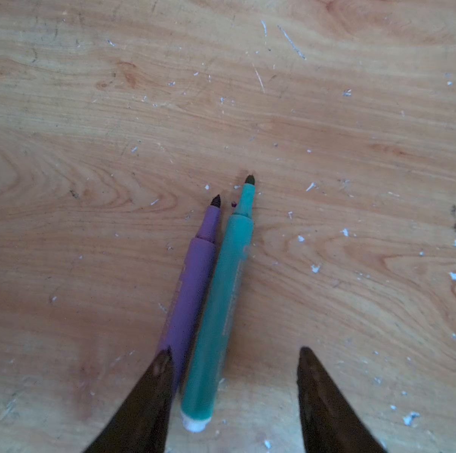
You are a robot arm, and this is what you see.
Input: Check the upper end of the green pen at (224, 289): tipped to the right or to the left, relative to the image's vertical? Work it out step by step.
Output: Ends: upper (252, 175); lower (191, 431)
Result: Right.
